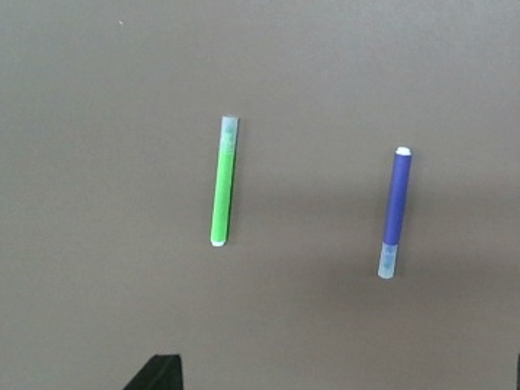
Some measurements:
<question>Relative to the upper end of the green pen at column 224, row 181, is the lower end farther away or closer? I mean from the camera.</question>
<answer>Farther away</answer>
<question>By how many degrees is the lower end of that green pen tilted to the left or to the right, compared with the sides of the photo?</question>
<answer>To the left by 5°</answer>
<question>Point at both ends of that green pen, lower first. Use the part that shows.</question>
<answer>column 218, row 247 and column 230, row 116</answer>
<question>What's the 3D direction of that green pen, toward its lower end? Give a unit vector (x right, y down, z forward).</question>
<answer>(-0.09, 0.97, 0.23)</answer>
